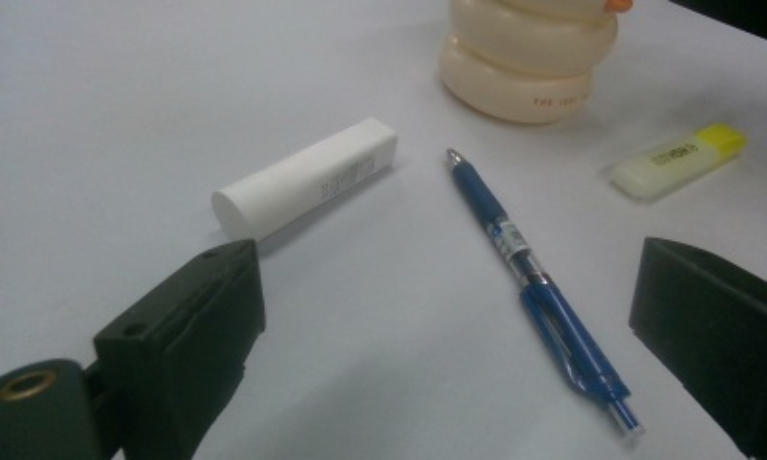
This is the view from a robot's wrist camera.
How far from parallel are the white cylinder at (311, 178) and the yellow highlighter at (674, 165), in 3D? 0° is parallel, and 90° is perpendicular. 20 deg.
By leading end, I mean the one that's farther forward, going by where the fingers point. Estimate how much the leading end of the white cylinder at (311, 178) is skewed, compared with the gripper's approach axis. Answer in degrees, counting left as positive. -39
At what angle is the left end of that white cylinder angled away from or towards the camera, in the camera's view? 34 deg towards the camera.
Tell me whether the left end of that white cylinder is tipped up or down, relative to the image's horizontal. Down.
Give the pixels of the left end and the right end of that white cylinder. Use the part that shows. (223, 227) and (395, 132)
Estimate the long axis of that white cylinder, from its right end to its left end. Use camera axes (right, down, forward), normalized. [-0.64, 0.49, -0.60]
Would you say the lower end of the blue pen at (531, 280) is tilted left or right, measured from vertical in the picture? Right.
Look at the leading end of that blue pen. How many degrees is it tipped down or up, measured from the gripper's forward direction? 33 deg up.
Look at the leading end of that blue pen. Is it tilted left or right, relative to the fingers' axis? Left.
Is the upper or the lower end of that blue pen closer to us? The lower end.
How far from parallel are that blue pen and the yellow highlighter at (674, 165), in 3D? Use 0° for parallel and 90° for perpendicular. 77 deg.
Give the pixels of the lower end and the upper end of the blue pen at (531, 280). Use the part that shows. (630, 434) and (448, 151)
